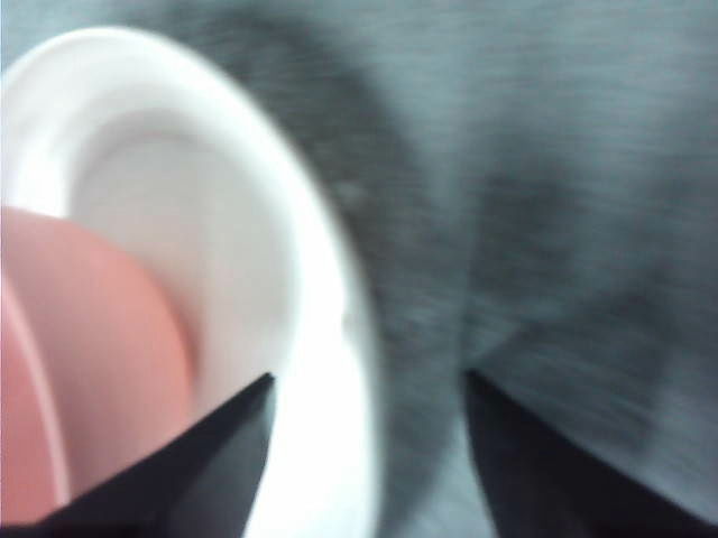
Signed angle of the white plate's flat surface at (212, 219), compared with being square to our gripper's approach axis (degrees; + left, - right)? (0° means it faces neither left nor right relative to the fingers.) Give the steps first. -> Normal (right, down, forward): [-0.56, 0.14, -0.82]
Fingers: [0.01, -0.36, 0.93]
Result: 34
